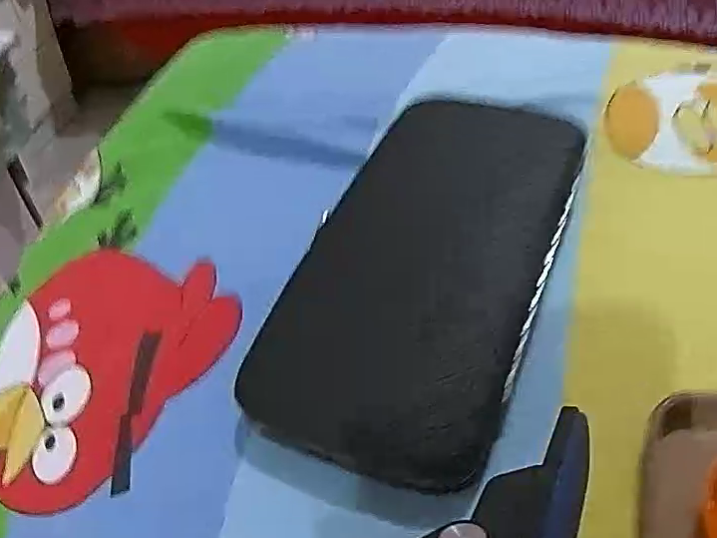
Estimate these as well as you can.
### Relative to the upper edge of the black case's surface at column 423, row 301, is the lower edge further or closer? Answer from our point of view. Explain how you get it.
Normal (right, down, forward): x=-0.21, y=-0.62, z=-0.76
Result: Closer

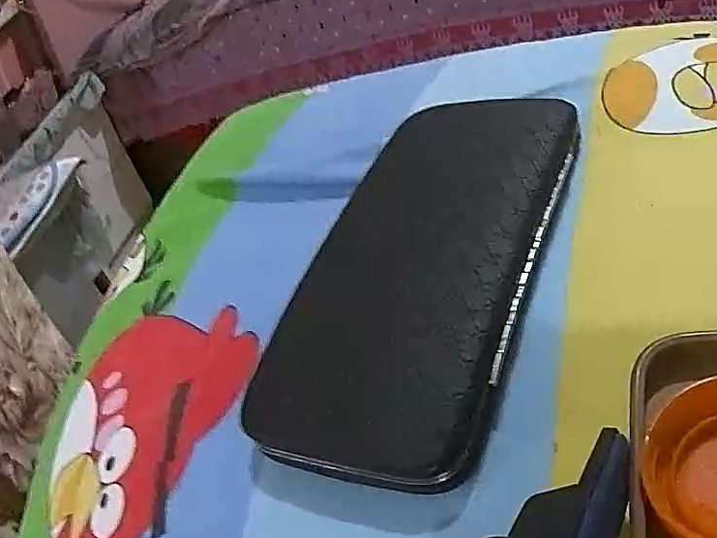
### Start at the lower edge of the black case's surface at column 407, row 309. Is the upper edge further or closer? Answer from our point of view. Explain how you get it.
Normal (right, down, forward): x=-0.42, y=-0.66, z=-0.63
Result: Further

